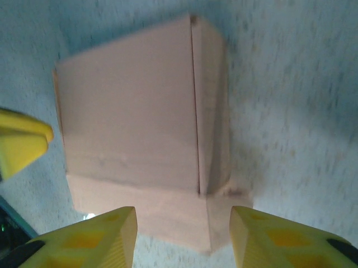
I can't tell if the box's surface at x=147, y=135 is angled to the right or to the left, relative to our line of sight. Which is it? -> left
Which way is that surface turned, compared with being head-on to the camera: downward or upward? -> down
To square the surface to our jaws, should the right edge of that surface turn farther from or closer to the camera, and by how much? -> turn it 32 deg farther from the camera
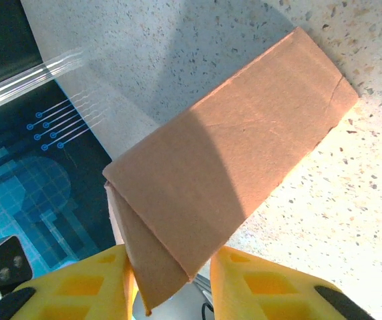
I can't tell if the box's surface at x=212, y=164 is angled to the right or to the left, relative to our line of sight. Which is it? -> right
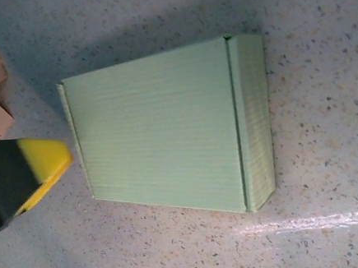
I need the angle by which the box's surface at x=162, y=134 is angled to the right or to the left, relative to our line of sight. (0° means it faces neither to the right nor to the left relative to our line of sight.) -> 37 deg left
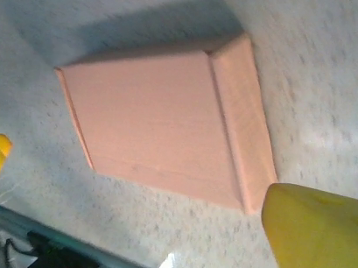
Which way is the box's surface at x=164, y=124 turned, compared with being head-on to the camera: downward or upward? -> down
